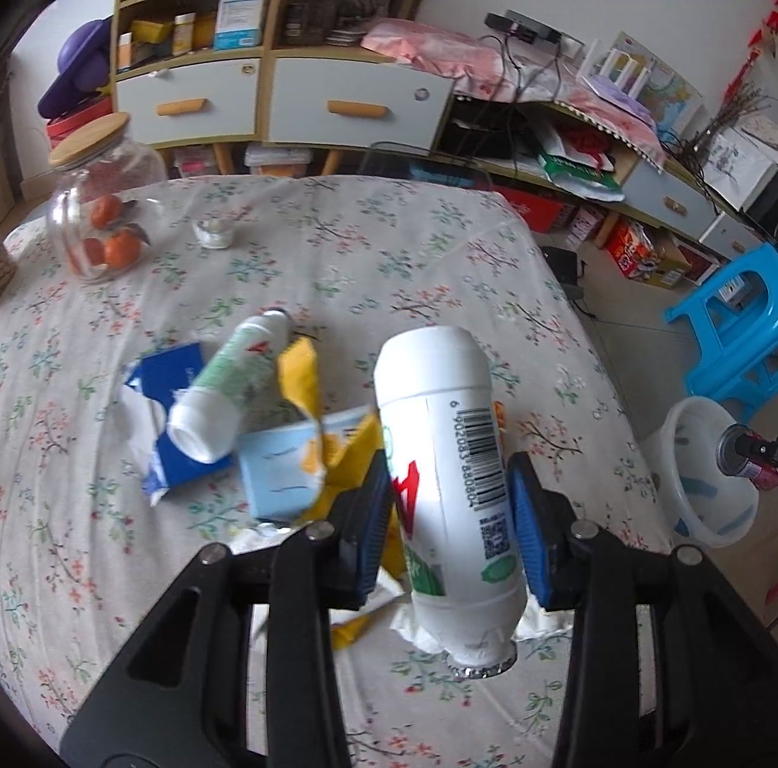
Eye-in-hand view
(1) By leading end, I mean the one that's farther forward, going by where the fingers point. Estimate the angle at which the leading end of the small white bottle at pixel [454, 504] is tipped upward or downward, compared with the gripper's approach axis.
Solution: Upward by 60 degrees.
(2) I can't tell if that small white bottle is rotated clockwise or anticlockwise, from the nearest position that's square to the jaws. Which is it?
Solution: Anticlockwise.
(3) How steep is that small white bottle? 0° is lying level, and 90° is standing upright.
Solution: 14 degrees.
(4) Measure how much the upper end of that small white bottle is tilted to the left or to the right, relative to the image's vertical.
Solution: To the left by 10 degrees.
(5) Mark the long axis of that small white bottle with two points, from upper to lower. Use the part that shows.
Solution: [425, 327] and [485, 677]
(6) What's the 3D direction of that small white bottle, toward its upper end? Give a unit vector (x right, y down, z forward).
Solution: (-0.13, -0.96, 0.23)
